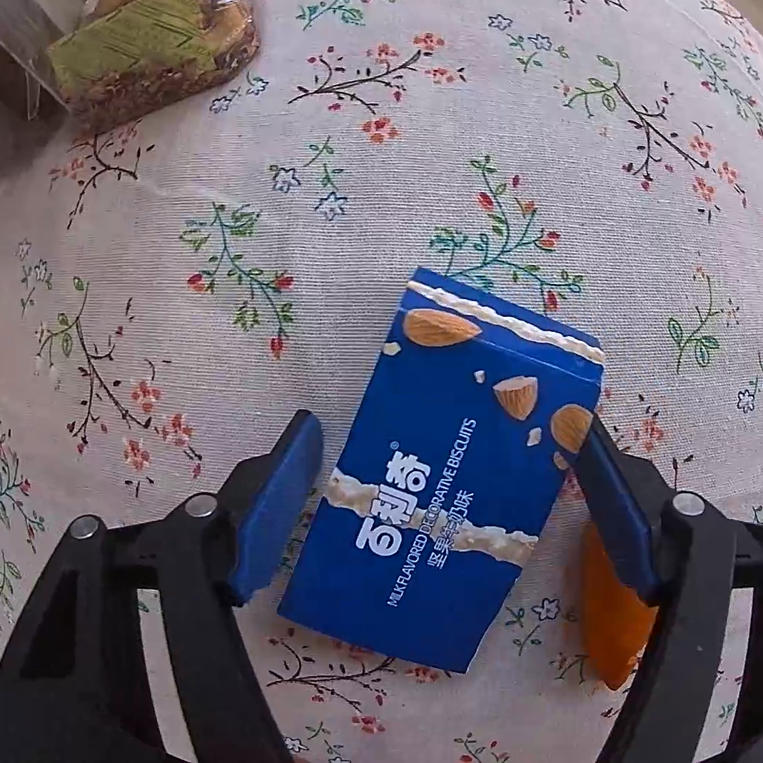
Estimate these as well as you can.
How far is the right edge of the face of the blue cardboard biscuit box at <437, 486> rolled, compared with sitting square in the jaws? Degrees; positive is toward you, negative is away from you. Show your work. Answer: Normal (right, down, forward): (-0.07, 0.04, -1.00)
Line between the fingertips: (0.99, 0.02, -0.13)
Result: -3
